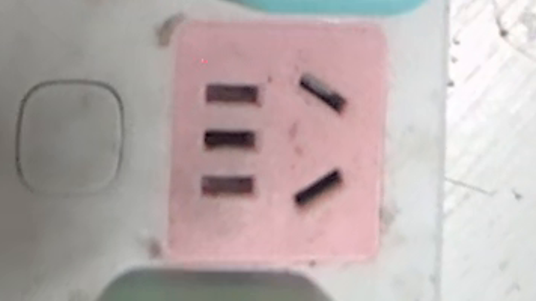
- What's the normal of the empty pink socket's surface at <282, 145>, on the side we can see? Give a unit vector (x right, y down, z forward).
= [0.26, 0.18, -0.95]
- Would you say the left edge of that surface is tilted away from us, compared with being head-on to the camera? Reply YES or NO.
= NO
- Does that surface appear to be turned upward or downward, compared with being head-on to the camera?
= downward
